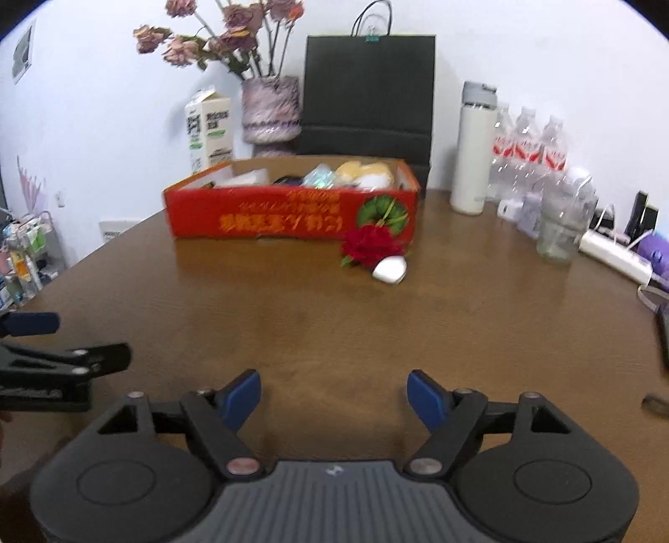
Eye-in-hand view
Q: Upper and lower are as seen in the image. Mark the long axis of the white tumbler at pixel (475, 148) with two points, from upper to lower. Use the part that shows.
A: (480, 83) and (466, 214)
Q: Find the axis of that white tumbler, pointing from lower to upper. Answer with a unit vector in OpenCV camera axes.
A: [0.00, -0.88, -0.48]
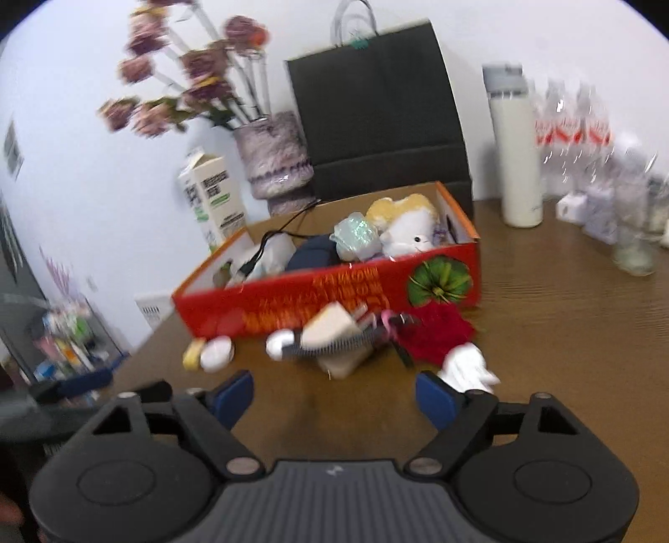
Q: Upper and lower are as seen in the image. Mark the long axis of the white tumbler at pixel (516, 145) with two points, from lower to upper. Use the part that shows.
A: (523, 227) and (499, 64)
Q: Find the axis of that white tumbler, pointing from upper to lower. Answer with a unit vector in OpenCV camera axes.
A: [0.28, 0.87, 0.41]
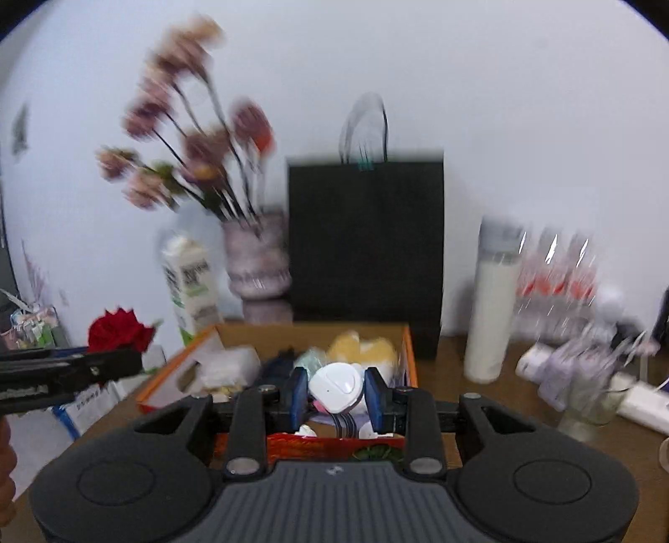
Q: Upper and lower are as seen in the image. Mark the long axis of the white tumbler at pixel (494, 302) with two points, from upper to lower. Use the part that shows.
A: (502, 219) and (479, 384)
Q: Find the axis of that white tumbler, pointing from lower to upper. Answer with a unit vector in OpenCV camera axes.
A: [-0.04, -0.96, -0.27]
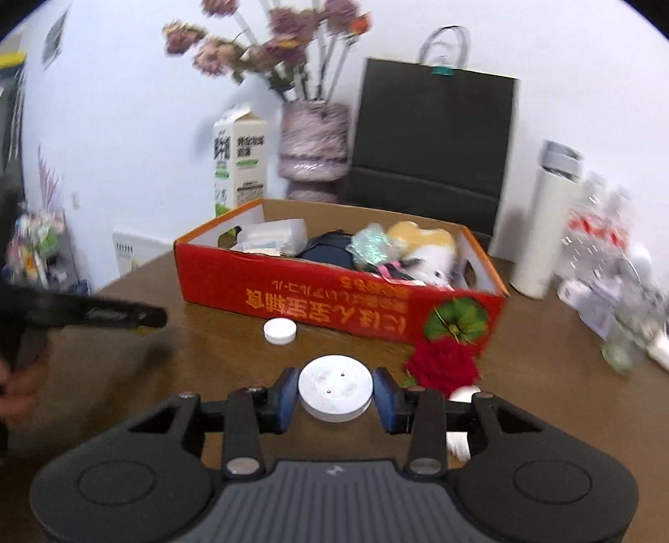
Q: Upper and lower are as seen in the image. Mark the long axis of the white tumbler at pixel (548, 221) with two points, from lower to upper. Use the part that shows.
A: (525, 295) and (564, 145)
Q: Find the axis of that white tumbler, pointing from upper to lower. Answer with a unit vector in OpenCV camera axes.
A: [-0.09, 0.91, 0.40]
